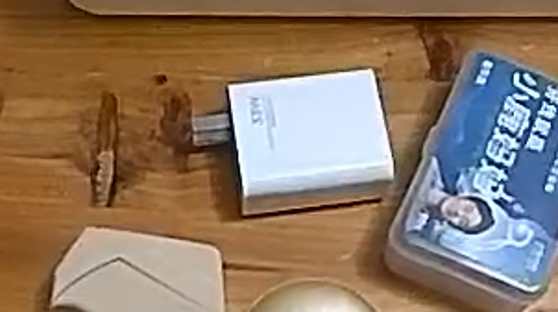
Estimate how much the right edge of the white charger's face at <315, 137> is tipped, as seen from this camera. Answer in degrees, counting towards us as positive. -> -5
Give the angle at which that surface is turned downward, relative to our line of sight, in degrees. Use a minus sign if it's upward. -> -24
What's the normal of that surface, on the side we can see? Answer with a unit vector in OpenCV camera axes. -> x=0.06, y=-0.39, z=-0.92
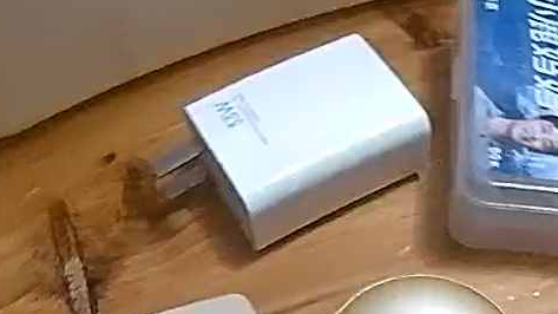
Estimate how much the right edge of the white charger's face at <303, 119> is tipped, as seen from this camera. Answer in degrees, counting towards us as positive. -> 3
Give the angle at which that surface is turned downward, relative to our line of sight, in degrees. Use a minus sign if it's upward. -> -39
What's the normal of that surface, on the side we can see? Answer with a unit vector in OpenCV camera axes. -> x=-0.08, y=-0.58, z=-0.81
